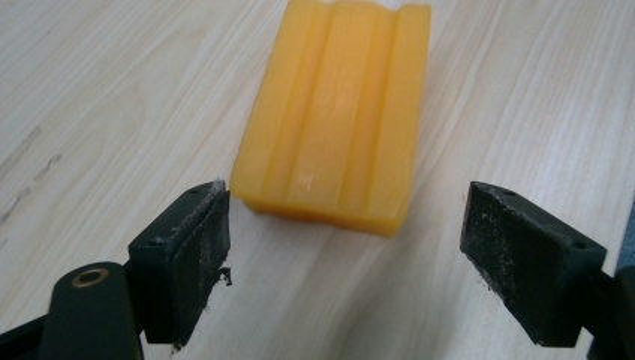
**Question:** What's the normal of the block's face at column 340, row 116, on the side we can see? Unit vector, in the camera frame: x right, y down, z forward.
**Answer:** x=-0.10, y=-0.35, z=-0.93

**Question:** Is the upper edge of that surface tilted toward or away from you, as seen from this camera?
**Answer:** Away

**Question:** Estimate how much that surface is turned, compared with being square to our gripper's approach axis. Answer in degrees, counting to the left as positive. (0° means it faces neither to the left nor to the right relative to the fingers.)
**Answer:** 7

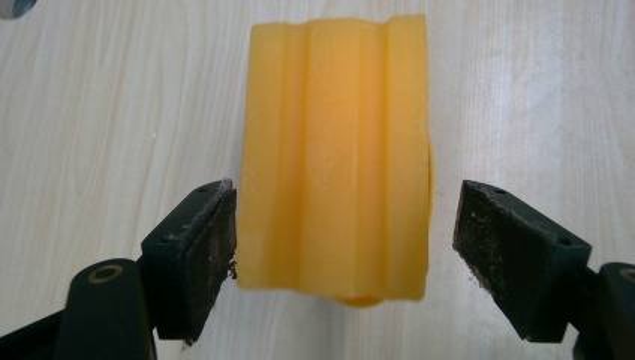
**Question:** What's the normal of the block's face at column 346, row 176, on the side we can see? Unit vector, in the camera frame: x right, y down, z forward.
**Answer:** x=-0.12, y=-0.11, z=-0.99

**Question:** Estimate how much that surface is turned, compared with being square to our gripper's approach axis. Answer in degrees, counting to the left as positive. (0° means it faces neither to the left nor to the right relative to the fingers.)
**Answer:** 8

